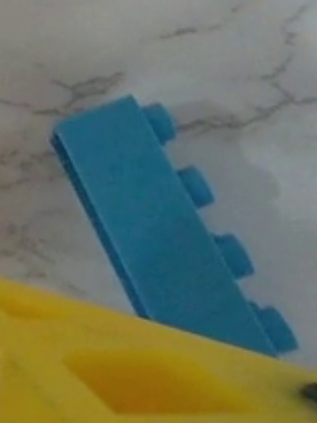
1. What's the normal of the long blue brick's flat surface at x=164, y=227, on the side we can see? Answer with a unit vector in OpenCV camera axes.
[0.13, -0.03, -0.99]
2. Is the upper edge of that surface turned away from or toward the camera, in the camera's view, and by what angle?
1 deg away from the camera.
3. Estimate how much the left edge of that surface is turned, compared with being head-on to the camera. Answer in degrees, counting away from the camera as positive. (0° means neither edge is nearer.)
-8
